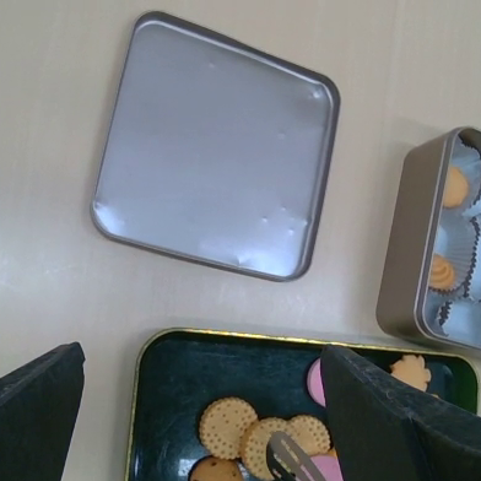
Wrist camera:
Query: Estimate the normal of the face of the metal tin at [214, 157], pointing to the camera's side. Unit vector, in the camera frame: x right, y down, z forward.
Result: x=0.33, y=-0.15, z=-0.93
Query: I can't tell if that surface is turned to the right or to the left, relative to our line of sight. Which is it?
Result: right
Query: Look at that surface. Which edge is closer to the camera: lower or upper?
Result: lower
